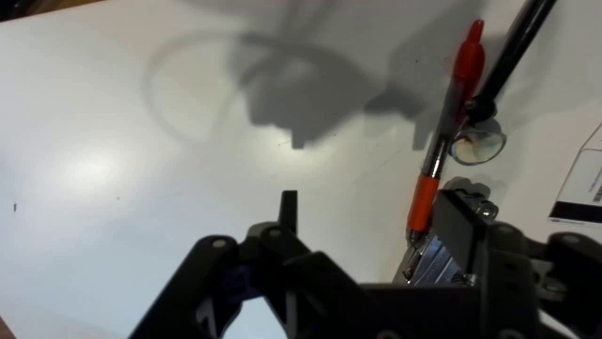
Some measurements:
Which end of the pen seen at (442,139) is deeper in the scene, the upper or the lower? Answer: Lower.
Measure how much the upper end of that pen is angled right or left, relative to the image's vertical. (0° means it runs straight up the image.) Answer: 19° right.
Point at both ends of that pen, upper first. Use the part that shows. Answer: (483,20) and (407,243)
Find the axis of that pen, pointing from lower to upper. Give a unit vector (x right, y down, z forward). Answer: (0.18, -0.92, -0.35)
